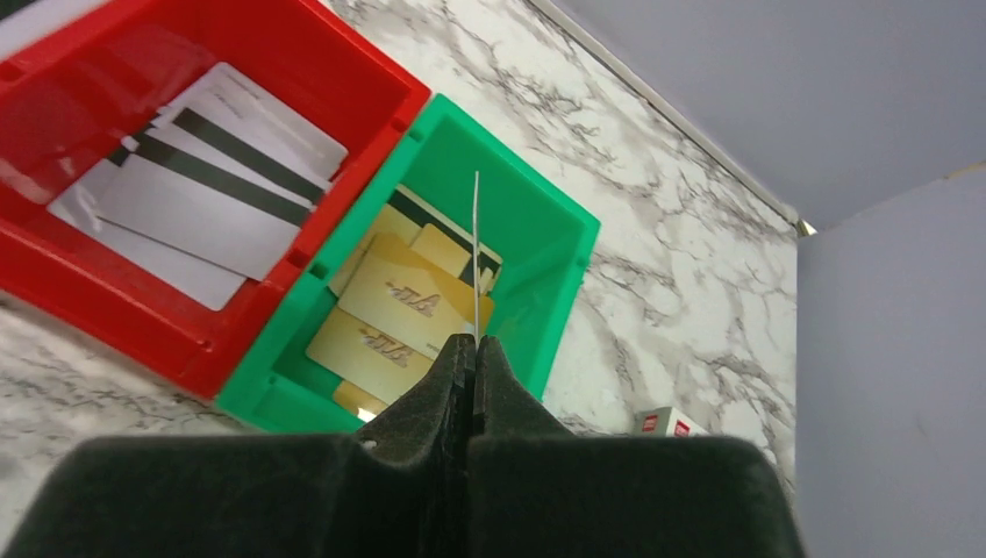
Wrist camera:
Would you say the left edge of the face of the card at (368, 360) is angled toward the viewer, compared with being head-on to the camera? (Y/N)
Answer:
Y
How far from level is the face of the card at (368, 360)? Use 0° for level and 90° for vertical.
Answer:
5 degrees
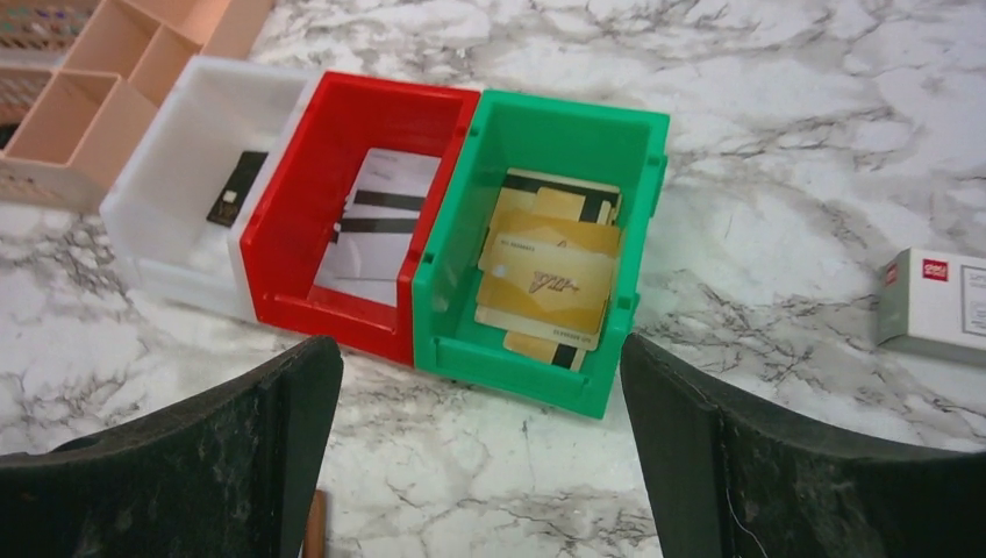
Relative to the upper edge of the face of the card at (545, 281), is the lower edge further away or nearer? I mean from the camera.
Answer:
nearer
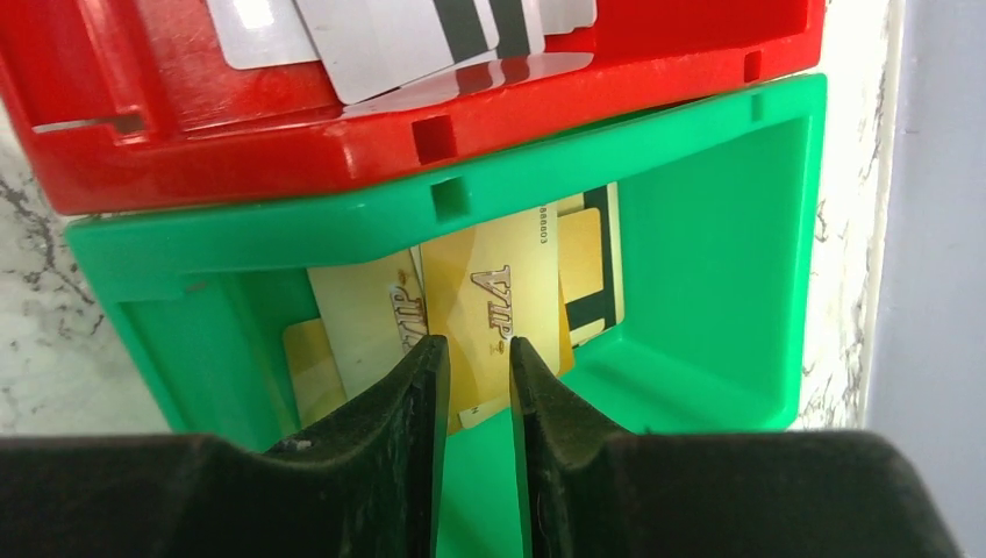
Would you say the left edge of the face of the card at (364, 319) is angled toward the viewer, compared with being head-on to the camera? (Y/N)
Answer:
Y
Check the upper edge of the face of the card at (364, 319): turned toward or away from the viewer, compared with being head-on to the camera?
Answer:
toward
